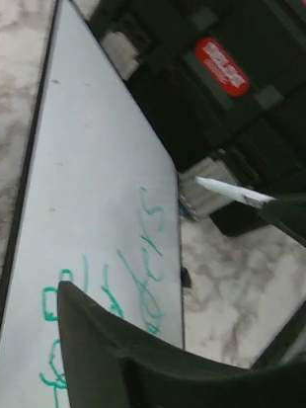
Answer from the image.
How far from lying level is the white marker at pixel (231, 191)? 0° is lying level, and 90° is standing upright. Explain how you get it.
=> Ends: right (270, 205); left (194, 179)
Axis, left to right (right, down, forward): [0.91, 0.39, -0.14]
Up: [0.64, -0.43, -0.64]
Result: 30 degrees
